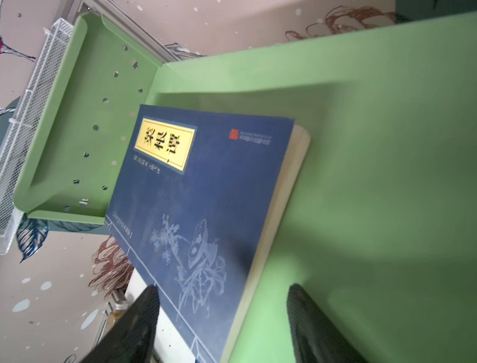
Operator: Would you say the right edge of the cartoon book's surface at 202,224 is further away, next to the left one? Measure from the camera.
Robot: No
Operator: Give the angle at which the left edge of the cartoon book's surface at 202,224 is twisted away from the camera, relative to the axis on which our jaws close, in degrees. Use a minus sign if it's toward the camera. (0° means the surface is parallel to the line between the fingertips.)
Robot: 40
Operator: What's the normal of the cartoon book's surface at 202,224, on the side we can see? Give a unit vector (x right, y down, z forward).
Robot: x=-0.58, y=-0.18, z=-0.79
